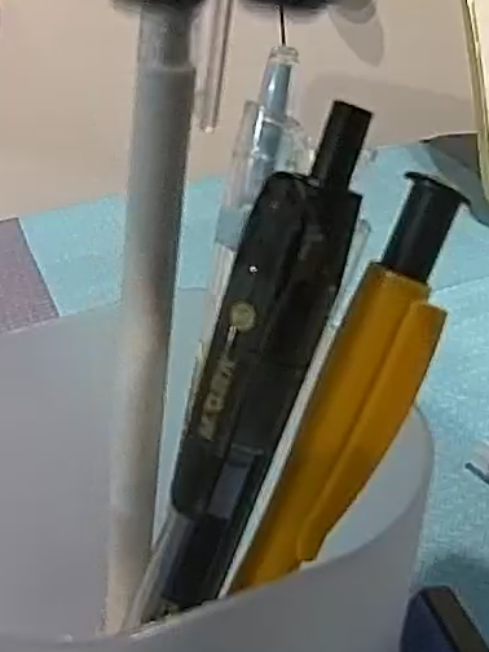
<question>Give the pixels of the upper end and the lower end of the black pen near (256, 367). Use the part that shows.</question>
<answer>(340, 100) and (167, 632)</answer>
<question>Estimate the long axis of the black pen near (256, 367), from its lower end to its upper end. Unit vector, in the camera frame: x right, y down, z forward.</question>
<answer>[0.29, -0.93, -0.23]</answer>
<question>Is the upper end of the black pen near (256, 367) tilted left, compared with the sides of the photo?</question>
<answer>nope</answer>
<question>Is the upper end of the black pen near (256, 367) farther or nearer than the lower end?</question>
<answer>nearer</answer>
